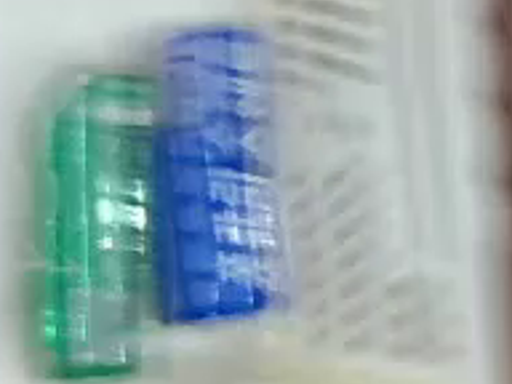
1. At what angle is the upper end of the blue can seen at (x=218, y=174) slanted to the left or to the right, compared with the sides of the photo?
3 deg left
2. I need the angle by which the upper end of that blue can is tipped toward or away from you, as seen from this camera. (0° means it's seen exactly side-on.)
6 deg away
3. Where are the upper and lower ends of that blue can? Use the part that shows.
(x=214, y=28) and (x=227, y=319)
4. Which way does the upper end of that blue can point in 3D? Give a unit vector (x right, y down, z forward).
[-0.06, -0.99, 0.08]
